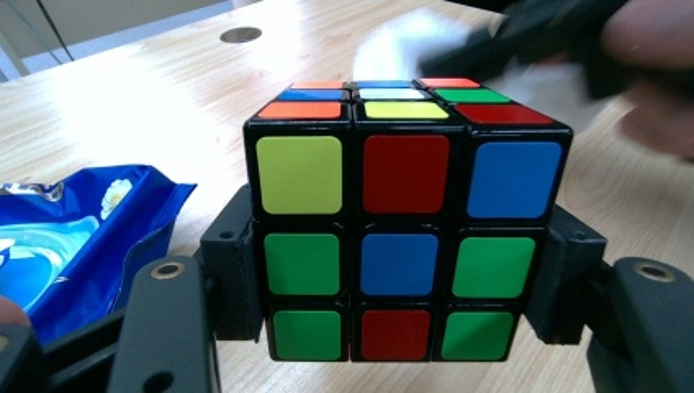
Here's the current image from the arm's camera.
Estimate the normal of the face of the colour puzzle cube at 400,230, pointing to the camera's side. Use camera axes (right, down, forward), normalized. [-0.03, 0.36, -0.93]
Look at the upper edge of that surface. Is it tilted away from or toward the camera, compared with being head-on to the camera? toward
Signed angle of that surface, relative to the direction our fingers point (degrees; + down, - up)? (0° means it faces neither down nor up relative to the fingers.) 4
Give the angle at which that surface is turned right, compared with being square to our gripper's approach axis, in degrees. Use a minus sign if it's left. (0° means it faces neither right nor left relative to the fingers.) -2
